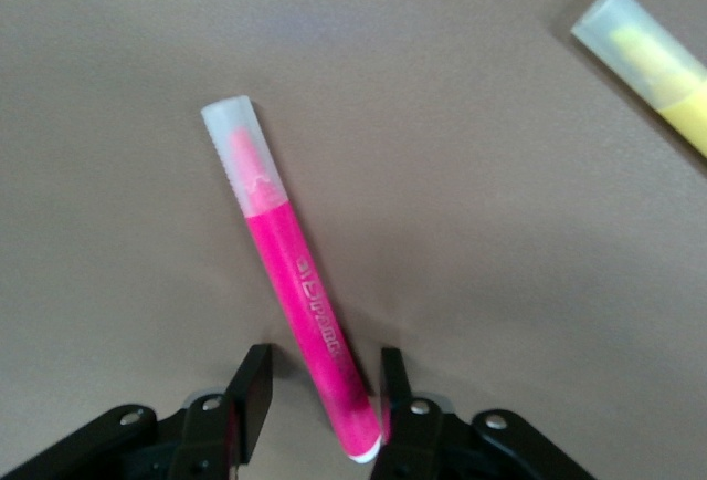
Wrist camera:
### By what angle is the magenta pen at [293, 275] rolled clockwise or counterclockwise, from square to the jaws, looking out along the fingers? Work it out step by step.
Ends: lower [372, 459]; upper [219, 101]
Axis, upper to lower (right, down, forward): x=0.36, y=0.91, z=0.21
Fingers: x=0.00, y=-0.17, z=0.99
Result: 20 degrees counterclockwise

